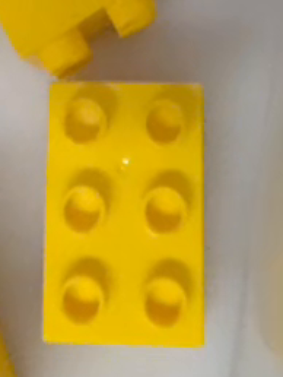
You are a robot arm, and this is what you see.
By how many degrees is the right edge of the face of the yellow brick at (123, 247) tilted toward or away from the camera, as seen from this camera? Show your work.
Normal (right, down, forward): [-0.02, 0.06, -1.00]
Result: 2° toward
